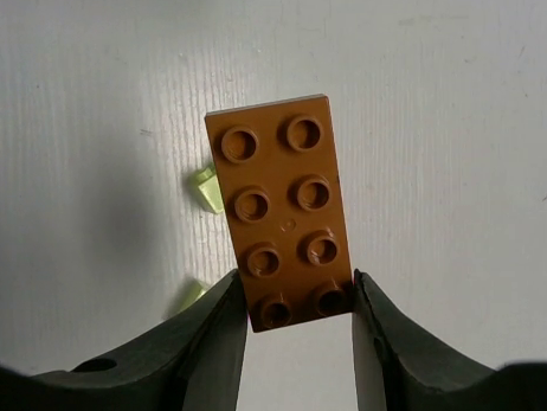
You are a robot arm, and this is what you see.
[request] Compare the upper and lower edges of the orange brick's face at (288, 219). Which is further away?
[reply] lower
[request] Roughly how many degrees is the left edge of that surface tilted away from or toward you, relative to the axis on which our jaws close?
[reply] toward by 9°
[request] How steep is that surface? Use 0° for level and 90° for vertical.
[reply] 18°
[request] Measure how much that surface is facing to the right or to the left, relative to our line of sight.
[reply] right by 5°
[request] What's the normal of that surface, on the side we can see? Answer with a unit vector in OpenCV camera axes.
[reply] [0.06, 0.23, -0.97]
